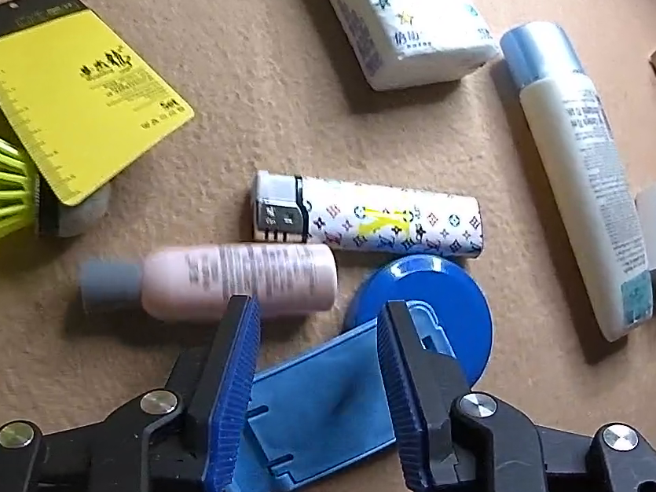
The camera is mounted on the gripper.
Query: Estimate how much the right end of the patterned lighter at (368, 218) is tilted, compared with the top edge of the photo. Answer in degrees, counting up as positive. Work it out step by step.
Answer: Ends: right (485, 230); left (251, 205)
Result: -6
